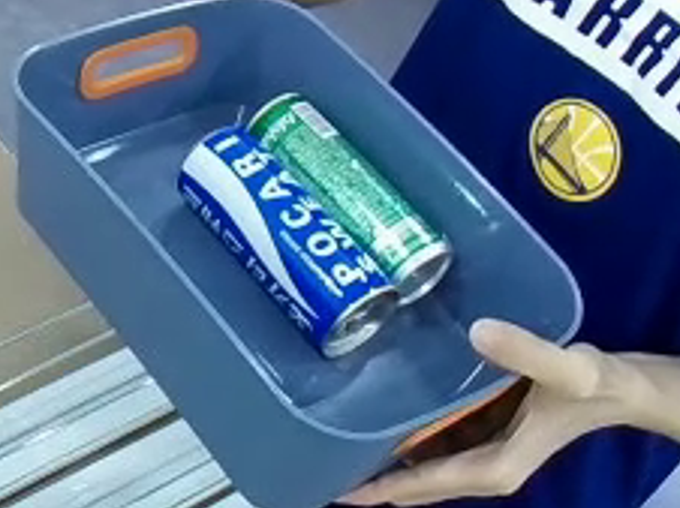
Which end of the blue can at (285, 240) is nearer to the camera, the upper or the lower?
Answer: lower
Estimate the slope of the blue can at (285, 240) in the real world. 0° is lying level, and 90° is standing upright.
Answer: 3°
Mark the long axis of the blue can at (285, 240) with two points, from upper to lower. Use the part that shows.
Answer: (195, 146) and (373, 336)
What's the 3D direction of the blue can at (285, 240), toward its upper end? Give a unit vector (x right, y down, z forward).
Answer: [-0.64, -0.70, 0.32]
